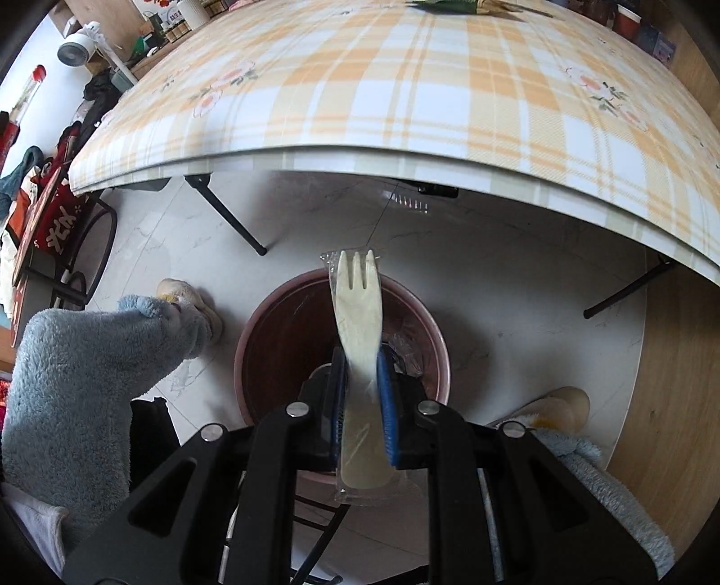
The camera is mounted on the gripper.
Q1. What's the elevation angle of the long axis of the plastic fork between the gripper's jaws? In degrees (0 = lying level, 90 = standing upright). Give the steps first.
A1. Ends: lower column 366, row 488; upper column 357, row 250
Axis, upper to lower (right, down, forward): x=0.03, y=0.92, z=-0.39
Up: x=-0.17, y=-0.29, z=-0.94
Result: 5 degrees.

